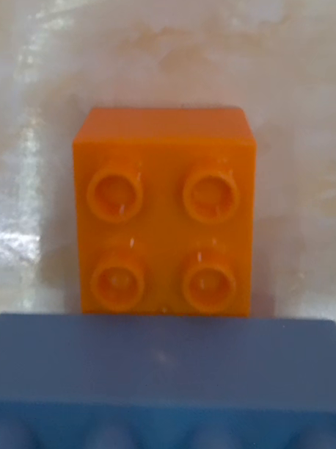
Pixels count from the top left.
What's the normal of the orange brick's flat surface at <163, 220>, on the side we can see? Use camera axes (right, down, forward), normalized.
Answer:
x=0.03, y=0.45, z=-0.89
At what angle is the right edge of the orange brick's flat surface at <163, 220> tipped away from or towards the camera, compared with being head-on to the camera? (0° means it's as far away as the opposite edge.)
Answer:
Away by 1°.
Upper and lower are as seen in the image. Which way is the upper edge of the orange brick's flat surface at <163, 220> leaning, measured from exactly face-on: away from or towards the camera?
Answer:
Towards.
